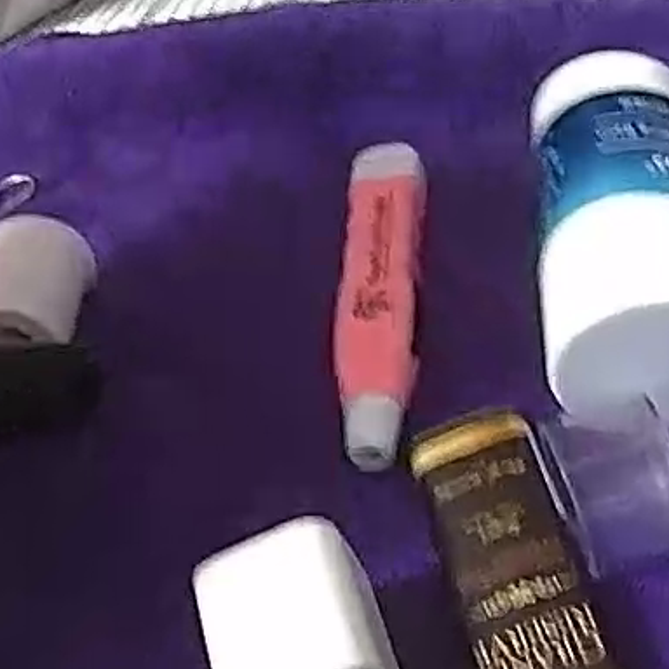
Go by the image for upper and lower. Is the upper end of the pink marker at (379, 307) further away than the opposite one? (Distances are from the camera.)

Yes.

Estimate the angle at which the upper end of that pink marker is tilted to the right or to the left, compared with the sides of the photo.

To the right by 4°.

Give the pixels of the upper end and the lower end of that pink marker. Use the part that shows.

(391, 143) and (370, 471)

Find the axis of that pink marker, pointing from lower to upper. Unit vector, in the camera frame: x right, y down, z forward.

[0.06, -0.76, 0.65]

